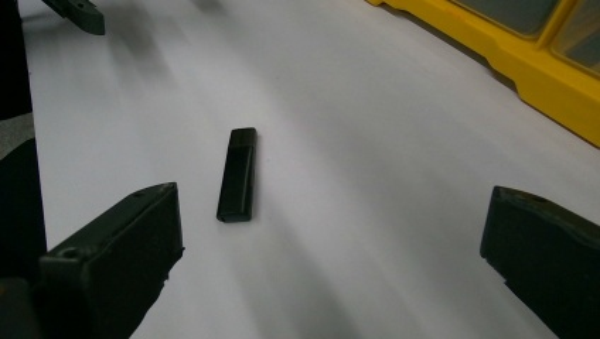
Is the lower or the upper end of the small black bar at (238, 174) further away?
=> Upper.
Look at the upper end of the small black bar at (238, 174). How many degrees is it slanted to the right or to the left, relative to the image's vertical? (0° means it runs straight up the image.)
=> Right by 6 deg.
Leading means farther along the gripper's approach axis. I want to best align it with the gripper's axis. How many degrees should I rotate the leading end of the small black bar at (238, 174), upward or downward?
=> Turn it down by 37 deg.
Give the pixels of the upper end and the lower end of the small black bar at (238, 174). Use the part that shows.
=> (244, 126) and (233, 223)
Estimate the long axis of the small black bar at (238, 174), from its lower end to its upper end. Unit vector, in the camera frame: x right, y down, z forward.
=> x=-0.02, y=-0.82, z=0.57
